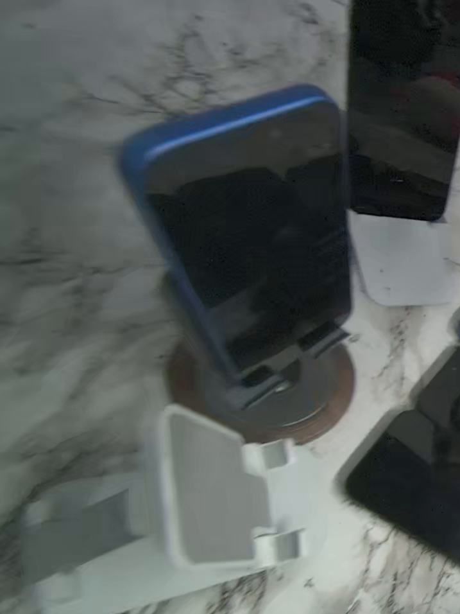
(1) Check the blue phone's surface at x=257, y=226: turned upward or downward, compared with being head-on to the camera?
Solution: Downward
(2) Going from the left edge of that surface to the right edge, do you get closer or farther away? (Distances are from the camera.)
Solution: Farther away
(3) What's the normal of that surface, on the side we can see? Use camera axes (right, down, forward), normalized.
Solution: [0.61, 0.61, -0.52]
